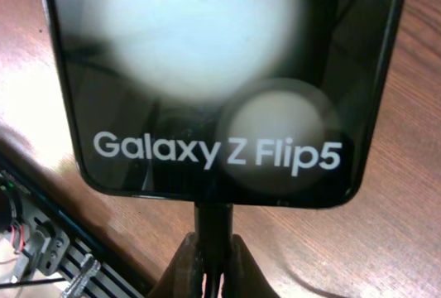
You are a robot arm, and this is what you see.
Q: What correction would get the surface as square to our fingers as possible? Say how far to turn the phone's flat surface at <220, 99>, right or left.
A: turn it 5 degrees right
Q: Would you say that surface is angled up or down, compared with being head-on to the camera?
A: down
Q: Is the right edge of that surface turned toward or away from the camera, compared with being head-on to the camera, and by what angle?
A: 5 degrees toward the camera
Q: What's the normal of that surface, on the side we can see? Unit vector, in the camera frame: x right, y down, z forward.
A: x=-0.09, y=0.36, z=-0.93
